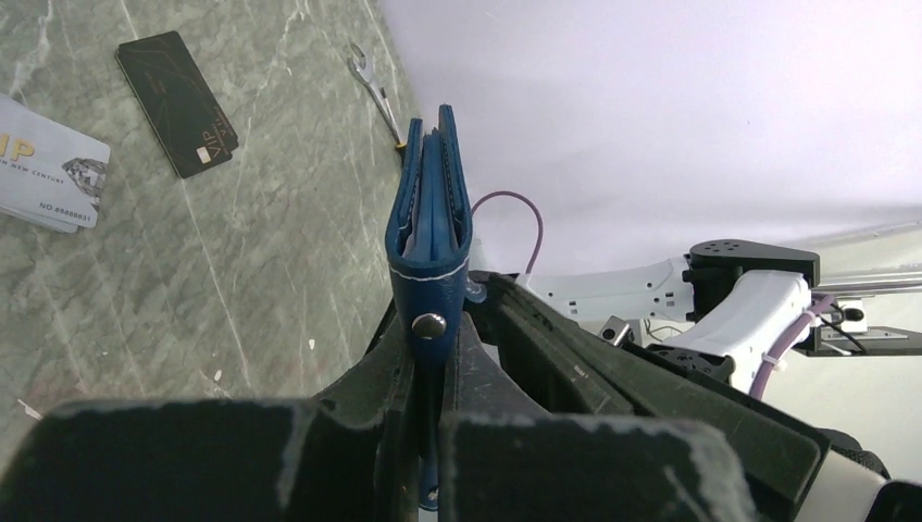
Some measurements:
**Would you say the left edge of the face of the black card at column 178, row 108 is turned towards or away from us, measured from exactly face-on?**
towards

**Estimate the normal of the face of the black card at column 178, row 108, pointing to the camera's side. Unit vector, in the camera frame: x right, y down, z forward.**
(0.92, -0.12, -0.36)

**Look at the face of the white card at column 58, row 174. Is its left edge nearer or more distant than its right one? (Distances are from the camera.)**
nearer

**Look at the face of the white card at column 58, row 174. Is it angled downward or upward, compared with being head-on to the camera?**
up

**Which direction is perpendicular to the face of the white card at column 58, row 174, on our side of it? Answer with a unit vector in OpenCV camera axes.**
(0.91, -0.12, -0.39)

